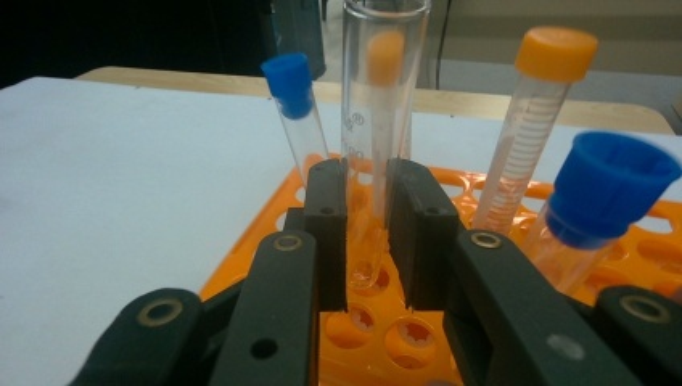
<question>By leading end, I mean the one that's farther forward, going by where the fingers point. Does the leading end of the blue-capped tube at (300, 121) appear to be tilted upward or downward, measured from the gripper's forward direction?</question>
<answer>Downward.</answer>
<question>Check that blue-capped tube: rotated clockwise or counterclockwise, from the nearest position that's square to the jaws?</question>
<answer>Counterclockwise.</answer>
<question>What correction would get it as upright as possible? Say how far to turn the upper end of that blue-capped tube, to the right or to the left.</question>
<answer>Turn it 6 degrees to the right.</answer>
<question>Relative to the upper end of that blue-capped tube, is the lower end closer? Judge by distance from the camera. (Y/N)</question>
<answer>N</answer>
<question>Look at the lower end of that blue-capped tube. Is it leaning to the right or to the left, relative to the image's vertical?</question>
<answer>To the right.</answer>
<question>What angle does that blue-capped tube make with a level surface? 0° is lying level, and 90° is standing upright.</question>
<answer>84 degrees.</answer>
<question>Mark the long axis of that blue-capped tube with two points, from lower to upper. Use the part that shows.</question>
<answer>(317, 182) and (282, 55)</answer>
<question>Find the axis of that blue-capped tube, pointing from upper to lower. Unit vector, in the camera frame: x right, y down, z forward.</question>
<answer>(0.18, 0.75, 0.63)</answer>
